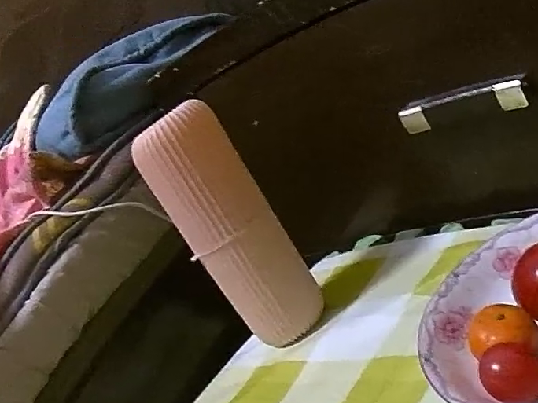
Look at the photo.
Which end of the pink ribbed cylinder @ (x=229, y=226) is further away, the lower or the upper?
The lower end
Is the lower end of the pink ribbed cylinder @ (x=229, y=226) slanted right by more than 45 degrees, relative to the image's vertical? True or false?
False
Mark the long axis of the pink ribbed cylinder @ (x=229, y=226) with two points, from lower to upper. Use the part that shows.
(x=304, y=334) and (x=160, y=118)
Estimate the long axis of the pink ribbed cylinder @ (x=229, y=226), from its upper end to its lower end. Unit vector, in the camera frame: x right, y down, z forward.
(0.54, 0.82, 0.19)
